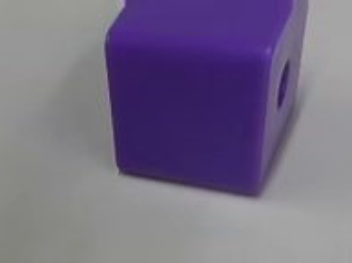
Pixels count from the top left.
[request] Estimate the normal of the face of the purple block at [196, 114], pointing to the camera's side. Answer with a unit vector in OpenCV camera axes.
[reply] [-0.31, 0.55, -0.78]
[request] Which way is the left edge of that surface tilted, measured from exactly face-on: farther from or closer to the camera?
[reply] Farther
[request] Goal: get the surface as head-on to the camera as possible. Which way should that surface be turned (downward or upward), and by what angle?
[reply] Turn it up by 34°
